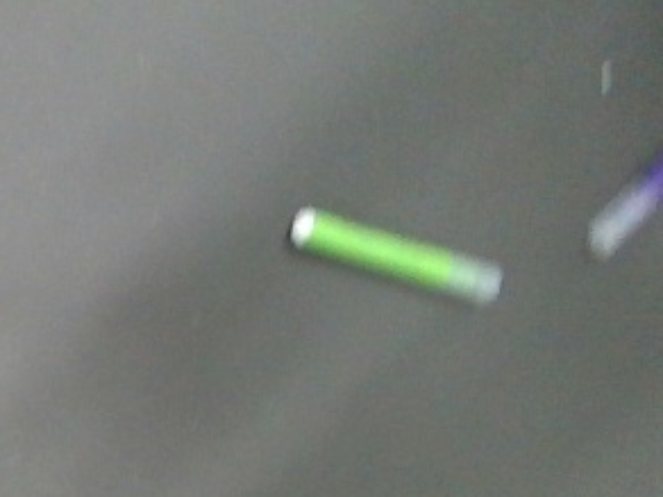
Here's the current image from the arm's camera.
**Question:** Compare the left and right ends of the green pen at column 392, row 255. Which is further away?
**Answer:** Right.

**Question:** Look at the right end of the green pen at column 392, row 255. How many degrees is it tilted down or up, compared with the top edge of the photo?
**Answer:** Down by 17°.

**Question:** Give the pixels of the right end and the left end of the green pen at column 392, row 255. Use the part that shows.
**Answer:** column 500, row 289 and column 291, row 224

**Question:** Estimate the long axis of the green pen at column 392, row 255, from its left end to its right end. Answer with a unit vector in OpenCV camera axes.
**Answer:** [0.81, 0.30, 0.50]

